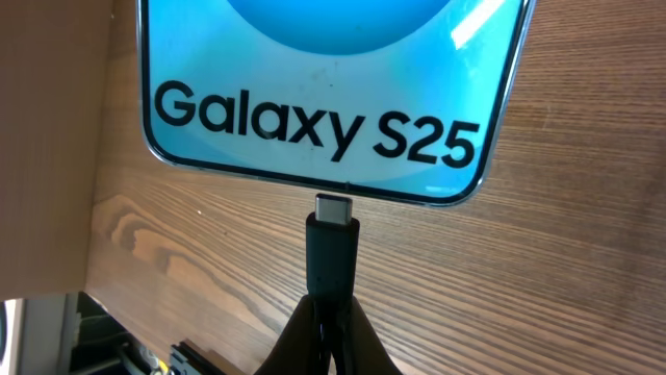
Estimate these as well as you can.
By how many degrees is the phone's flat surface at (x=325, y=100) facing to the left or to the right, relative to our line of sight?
left by 7°
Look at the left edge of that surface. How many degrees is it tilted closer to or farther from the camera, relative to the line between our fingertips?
farther by 6°
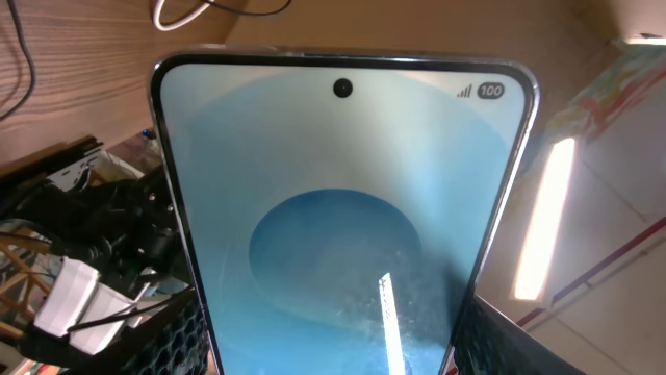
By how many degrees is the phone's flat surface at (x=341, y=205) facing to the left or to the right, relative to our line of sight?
right by 1°
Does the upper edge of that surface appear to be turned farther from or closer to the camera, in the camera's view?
closer
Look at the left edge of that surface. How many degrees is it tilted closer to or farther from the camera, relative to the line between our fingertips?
0°
